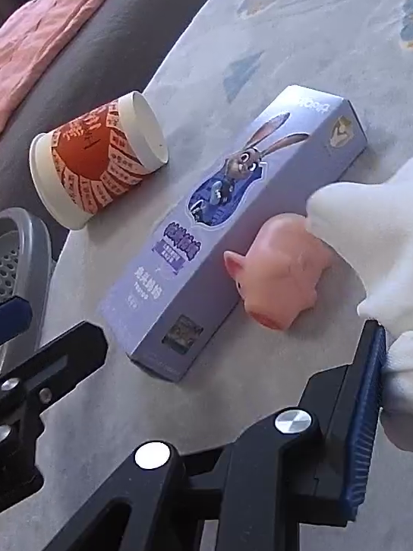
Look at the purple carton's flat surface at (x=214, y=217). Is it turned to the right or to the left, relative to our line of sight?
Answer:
left
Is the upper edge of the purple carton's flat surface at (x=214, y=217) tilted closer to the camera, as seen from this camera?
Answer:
no
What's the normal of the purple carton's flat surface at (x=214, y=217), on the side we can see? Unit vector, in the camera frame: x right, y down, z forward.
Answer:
(-0.58, -0.47, -0.66)
